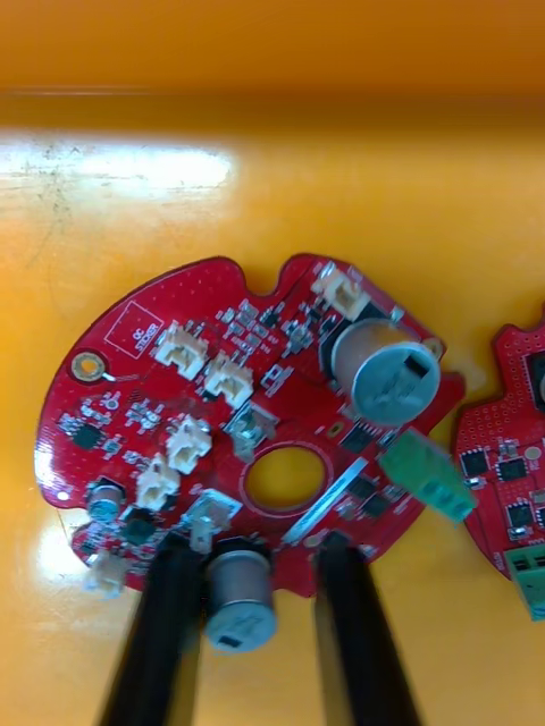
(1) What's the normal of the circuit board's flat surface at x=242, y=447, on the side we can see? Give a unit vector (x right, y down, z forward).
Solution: x=0.11, y=0.42, z=-0.90
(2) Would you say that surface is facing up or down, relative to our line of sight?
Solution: Down.
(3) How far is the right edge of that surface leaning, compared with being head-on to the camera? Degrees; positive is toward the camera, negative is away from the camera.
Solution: -3
